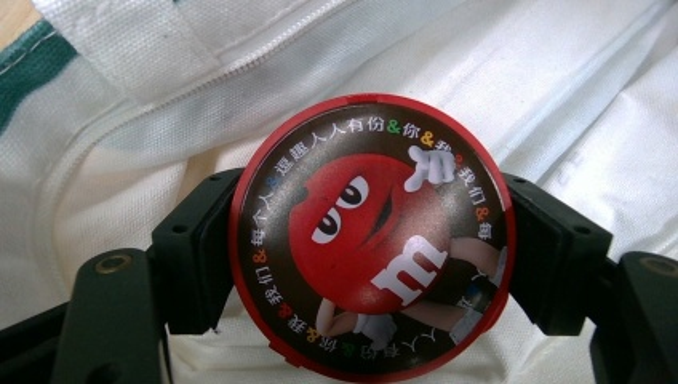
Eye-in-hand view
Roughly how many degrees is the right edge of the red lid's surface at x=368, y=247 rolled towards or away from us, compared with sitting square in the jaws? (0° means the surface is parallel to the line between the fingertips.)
0°
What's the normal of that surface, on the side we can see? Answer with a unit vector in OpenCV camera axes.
(0.01, -0.02, -1.00)
